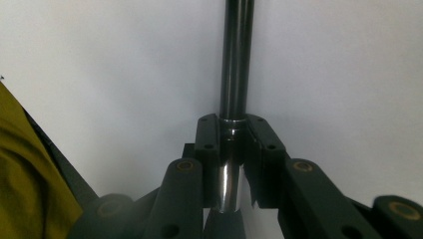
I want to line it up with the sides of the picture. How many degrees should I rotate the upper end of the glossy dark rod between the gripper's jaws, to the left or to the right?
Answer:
Turn it 4 degrees to the left
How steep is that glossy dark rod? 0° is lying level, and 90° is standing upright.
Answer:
0 degrees
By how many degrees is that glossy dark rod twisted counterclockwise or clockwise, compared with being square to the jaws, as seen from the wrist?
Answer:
3 degrees clockwise
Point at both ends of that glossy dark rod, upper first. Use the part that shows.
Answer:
(240, 0) and (231, 119)
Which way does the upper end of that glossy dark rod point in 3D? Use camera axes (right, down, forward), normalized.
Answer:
[0.06, -0.97, -0.24]
